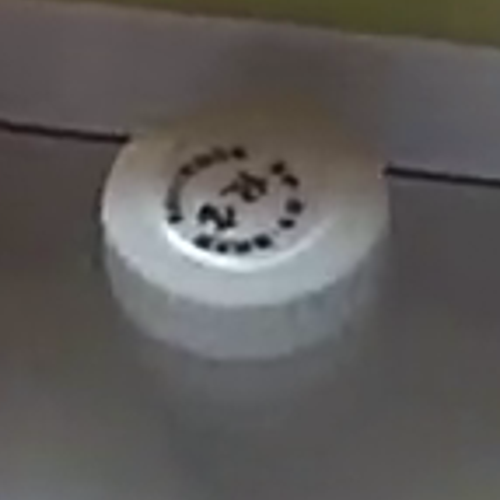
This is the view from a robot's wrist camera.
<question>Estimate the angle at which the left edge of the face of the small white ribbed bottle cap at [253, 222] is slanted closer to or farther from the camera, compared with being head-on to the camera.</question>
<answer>Farther from the camera by 5°.</answer>
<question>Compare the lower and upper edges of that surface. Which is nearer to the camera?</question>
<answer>The lower edge.</answer>
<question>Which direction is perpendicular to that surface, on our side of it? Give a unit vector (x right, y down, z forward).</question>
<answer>x=-0.07, y=-0.60, z=-0.79</answer>
